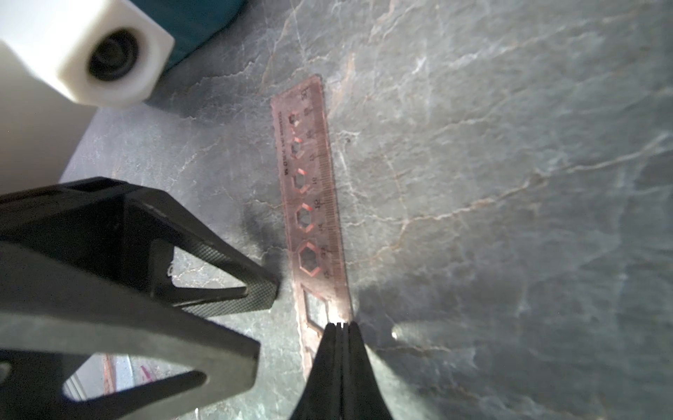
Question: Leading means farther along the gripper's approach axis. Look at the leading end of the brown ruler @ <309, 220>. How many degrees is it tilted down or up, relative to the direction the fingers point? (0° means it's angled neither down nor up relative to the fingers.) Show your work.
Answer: Ends: upper <295, 76>; lower <324, 372>
Axis, lower to upper (right, down, forward): [-0.11, -0.99, 0.05]
Fingers: [0.01, -0.47, 0.88]
Result: 60° up

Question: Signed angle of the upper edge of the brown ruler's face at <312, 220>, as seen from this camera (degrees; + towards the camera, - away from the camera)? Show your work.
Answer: Normal (right, down, forward): [-0.55, 0.02, -0.83]
Result: 4

